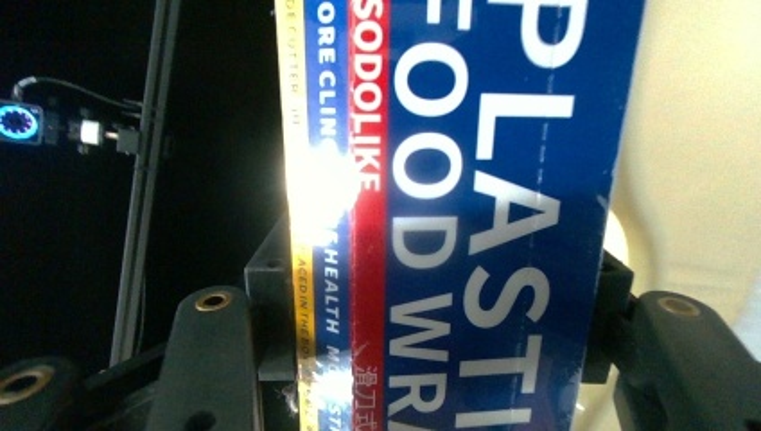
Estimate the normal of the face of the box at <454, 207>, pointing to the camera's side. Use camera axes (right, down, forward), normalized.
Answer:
(0.03, 0.27, -0.96)
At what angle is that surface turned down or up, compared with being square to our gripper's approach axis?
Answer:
Up by 1 deg.
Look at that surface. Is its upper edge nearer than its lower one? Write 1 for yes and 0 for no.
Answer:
1
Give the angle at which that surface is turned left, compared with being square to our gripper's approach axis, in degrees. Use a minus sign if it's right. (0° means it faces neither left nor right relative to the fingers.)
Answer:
-1
